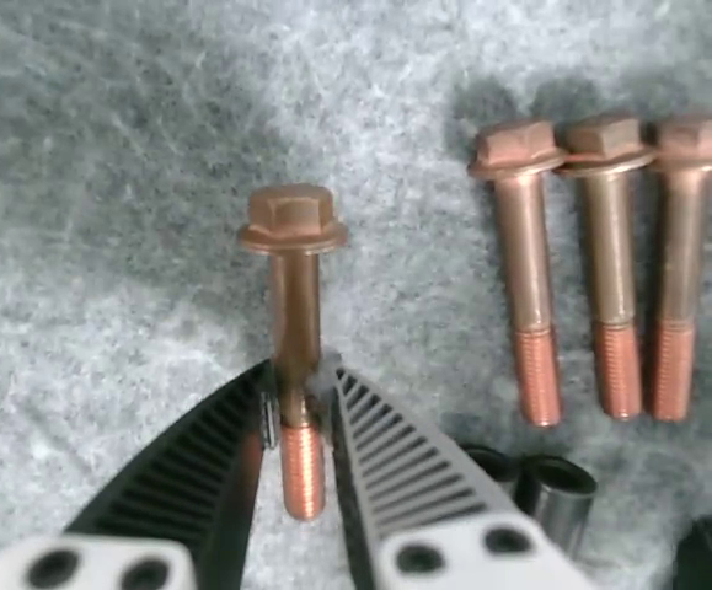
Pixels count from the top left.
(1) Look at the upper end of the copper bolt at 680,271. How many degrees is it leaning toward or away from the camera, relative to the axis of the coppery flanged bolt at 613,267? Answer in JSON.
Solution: {"direction": "away", "degrees": 3}
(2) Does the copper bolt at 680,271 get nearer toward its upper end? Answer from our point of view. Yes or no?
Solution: yes
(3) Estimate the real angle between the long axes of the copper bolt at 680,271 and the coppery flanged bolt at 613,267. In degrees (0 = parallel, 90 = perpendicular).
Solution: 5 degrees
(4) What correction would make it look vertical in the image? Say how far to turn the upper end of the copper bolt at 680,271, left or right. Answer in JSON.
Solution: {"turn": "left", "degrees": 3}
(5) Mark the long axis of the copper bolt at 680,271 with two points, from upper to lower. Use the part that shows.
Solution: 688,116 and 671,421
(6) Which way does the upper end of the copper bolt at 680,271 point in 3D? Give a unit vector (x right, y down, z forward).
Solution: (-0.15, -0.92, -0.37)
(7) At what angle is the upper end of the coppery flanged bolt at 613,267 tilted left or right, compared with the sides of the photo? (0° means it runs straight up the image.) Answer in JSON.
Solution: {"direction": "left", "degrees": 4}
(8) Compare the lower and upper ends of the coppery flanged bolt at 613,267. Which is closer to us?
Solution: upper
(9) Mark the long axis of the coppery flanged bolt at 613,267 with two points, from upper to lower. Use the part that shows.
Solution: 602,115 and 624,419
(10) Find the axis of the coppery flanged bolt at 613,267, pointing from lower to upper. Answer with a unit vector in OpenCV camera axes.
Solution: (-0.23, -0.90, -0.38)
